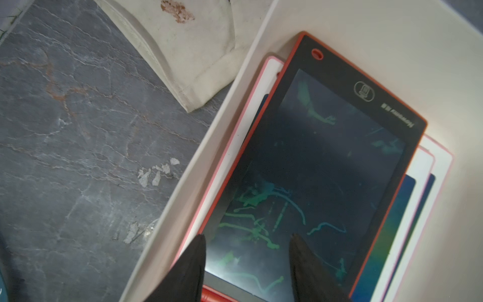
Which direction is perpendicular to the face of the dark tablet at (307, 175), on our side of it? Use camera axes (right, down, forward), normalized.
x=0.10, y=0.01, z=-0.99
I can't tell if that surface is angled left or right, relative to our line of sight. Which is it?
Right.
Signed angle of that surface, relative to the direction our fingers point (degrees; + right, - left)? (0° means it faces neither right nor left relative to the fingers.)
7
